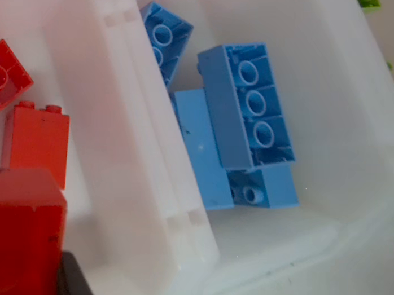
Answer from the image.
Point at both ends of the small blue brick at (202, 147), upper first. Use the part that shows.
(185, 90) and (220, 209)
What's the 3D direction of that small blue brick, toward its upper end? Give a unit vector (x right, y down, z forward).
[-0.23, -0.97, -0.05]
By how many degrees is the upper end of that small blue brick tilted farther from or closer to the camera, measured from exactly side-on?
Closer by 3 deg
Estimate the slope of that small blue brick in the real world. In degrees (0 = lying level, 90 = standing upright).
1 deg
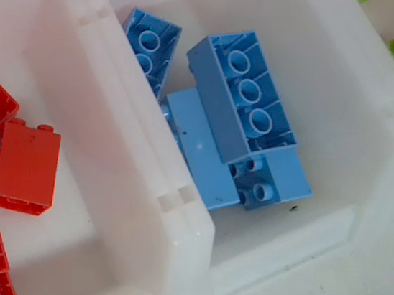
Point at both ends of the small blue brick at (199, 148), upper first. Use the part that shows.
(175, 91) and (224, 208)
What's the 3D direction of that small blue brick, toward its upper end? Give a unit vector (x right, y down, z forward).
[-0.37, -0.92, 0.12]
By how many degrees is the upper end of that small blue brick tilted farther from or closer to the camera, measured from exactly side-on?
Farther by 7 deg
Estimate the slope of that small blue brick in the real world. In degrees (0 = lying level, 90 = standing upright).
1 deg
